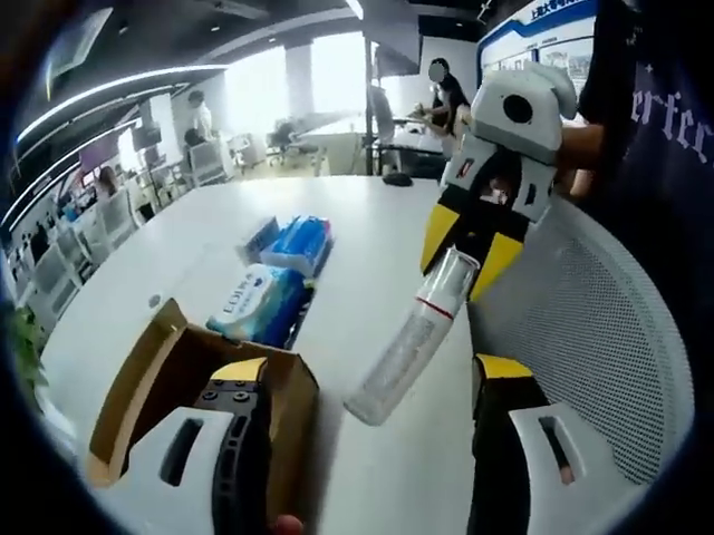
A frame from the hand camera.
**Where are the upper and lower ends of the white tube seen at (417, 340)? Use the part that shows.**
(465, 254) and (361, 420)

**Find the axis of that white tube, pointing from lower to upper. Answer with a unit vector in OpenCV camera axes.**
[0.56, -0.80, 0.21]

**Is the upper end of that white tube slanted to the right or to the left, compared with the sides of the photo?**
To the right.

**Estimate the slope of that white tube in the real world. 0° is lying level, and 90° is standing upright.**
27°.

